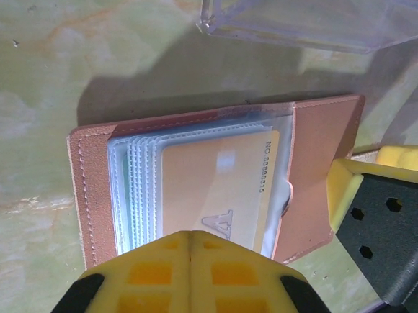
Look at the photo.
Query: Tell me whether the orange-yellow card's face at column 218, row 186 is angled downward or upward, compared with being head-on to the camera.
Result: down
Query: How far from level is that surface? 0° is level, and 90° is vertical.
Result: 2 deg
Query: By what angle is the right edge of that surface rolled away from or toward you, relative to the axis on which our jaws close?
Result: 28 deg away
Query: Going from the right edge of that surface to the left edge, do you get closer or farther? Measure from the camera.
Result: closer
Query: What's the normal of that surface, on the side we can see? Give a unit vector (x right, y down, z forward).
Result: x=0.51, y=0.36, z=-0.78
